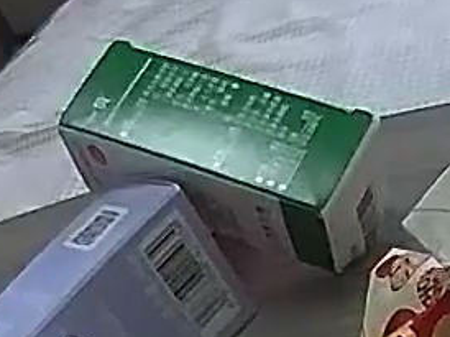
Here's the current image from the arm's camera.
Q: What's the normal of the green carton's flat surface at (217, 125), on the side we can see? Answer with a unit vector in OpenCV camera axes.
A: (-0.22, -0.48, -0.85)
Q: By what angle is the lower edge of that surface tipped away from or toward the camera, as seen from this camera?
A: 32 degrees toward the camera
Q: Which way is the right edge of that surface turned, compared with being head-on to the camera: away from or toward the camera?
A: toward the camera
